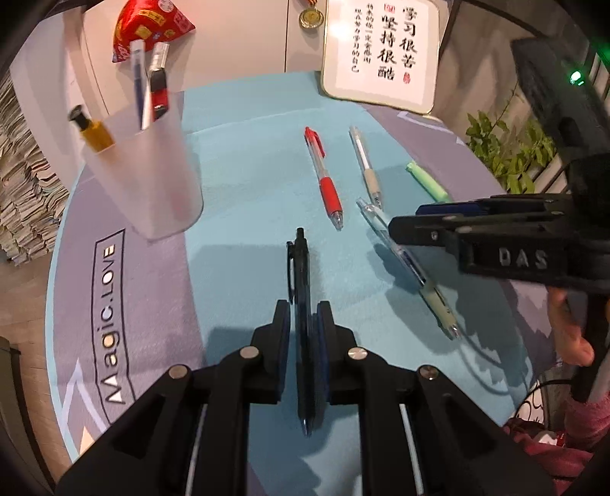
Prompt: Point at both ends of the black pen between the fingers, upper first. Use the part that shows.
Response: (295, 228) and (309, 436)

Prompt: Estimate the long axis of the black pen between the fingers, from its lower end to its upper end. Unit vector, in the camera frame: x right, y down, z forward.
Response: [-0.07, -0.86, 0.51]

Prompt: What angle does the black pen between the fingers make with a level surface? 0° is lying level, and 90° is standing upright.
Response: 2 deg.

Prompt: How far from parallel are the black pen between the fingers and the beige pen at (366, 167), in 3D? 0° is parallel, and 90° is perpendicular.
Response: 2 deg.

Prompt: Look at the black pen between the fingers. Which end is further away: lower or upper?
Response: The upper end.

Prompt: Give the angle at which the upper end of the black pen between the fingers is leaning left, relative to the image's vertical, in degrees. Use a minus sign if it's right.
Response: 4

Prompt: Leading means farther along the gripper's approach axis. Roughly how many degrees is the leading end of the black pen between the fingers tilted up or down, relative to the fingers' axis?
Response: Up by 44 deg.

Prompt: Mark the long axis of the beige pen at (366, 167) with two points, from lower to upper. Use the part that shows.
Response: (379, 210) and (352, 125)

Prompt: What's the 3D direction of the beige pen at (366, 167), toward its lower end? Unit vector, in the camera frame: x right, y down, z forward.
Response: [0.03, 0.87, -0.50]

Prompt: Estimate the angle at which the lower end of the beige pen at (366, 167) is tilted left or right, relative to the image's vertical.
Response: Right by 18 deg.

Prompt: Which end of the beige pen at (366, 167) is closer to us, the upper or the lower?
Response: The lower end.

